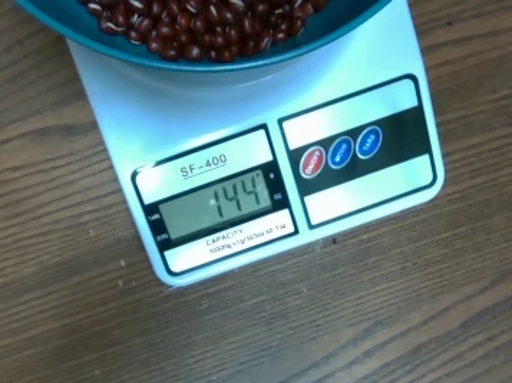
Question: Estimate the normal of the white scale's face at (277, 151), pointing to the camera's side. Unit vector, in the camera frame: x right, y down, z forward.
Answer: x=0.14, y=0.11, z=-0.98

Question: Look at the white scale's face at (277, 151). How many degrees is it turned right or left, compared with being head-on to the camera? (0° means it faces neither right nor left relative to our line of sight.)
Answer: 11 deg right.

